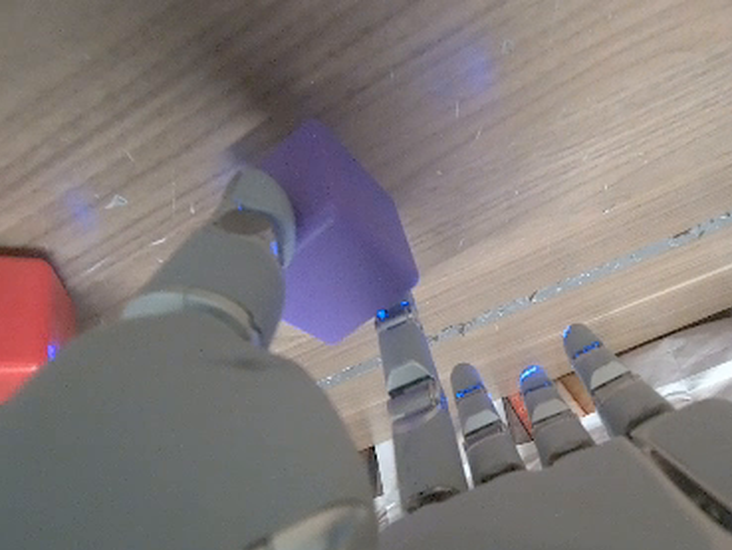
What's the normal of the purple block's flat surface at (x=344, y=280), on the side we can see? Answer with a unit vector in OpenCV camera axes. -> [0.13, 0.63, -0.77]
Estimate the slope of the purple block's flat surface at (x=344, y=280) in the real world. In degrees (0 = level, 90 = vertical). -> 19 deg
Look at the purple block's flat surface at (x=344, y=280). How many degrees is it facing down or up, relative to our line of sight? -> 40 deg down
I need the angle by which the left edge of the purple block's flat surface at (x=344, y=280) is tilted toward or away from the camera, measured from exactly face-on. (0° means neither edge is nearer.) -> 7 deg toward the camera
